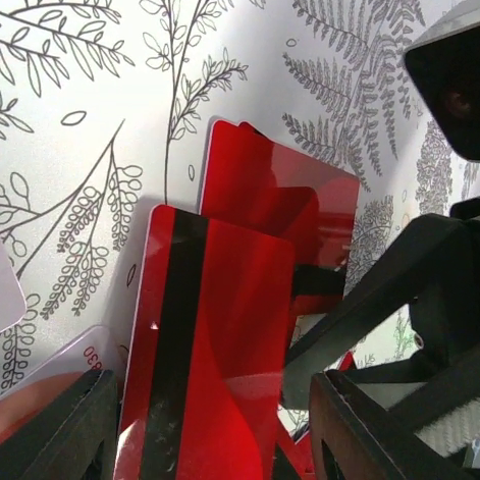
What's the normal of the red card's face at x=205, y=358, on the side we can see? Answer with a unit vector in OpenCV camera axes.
[0.73, 0.09, -0.68]
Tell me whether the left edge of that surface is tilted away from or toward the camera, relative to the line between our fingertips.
toward
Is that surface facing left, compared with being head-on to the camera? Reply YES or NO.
NO
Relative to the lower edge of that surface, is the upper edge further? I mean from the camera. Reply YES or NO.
NO
